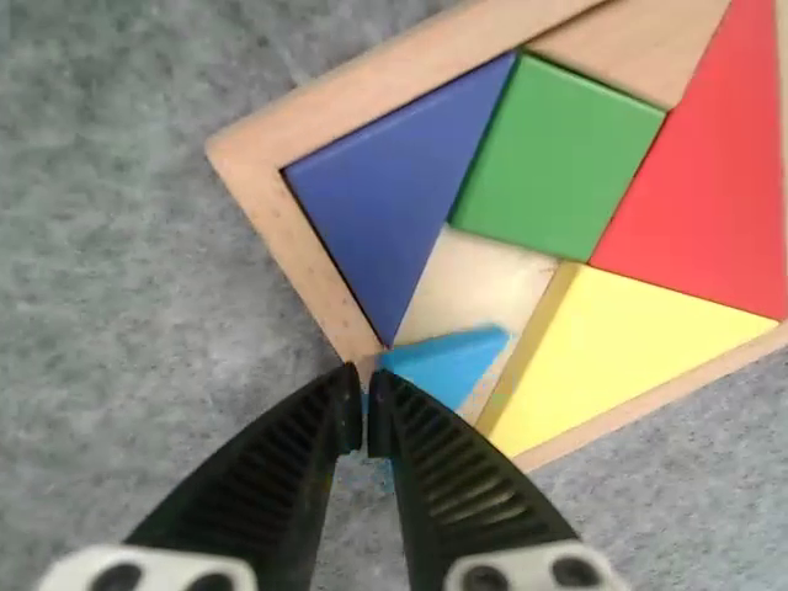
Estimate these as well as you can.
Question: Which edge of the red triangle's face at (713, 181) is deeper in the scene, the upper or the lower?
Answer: lower

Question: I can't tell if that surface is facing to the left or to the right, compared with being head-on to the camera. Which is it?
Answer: right

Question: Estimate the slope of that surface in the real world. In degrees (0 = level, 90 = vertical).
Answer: 1°

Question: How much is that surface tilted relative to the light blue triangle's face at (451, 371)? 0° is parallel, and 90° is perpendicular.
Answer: 6°

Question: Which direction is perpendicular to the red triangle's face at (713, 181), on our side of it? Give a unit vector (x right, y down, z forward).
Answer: [0.23, 0.45, -0.87]

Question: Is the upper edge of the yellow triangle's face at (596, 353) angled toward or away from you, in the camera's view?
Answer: toward

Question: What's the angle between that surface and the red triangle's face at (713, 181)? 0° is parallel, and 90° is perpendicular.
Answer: 1°

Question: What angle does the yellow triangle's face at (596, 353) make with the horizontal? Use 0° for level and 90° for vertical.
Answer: 1°

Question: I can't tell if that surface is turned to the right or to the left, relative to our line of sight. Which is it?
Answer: right

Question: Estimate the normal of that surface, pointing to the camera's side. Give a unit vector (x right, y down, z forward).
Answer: [0.22, 0.47, -0.86]

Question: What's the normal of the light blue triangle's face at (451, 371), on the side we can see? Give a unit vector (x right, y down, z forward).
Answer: [0.24, 0.54, -0.81]

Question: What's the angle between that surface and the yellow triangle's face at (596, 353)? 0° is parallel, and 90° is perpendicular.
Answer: 5°

